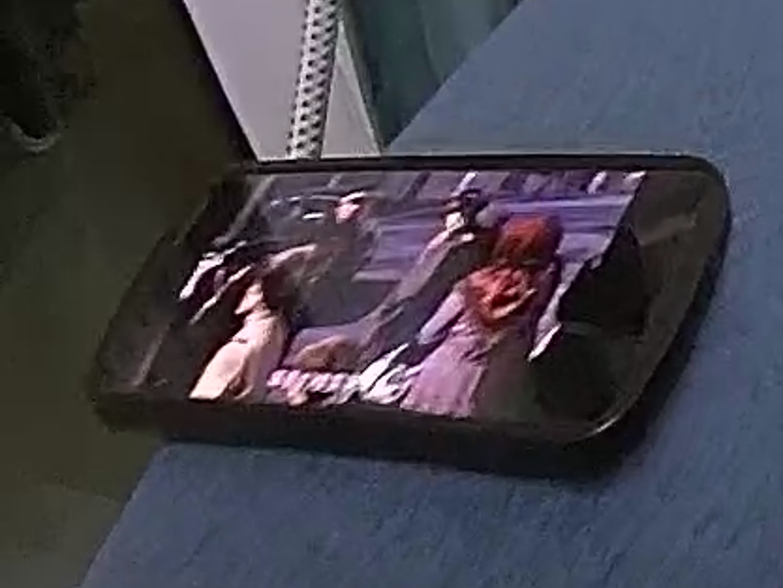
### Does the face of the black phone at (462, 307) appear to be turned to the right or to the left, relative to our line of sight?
To the left

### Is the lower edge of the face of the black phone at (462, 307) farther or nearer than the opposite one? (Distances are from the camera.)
Nearer

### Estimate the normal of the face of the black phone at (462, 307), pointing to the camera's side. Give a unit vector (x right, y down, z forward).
[-0.40, -0.68, -0.61]

